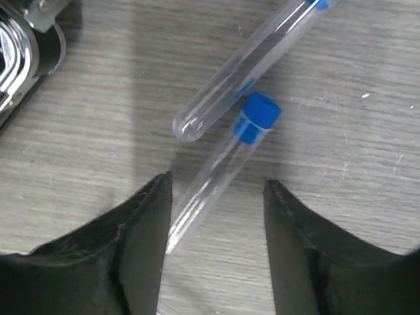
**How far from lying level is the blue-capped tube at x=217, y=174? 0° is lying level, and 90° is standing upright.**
3°.

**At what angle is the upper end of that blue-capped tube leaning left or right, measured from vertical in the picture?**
35° right.

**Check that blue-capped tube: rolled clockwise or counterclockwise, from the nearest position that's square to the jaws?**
Clockwise.

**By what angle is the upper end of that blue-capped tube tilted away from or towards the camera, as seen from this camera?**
31° towards.

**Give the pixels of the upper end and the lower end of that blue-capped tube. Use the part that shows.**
x=270, y=99 and x=163, y=252

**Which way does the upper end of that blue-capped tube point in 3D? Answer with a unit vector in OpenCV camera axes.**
[0.49, -0.74, -0.46]

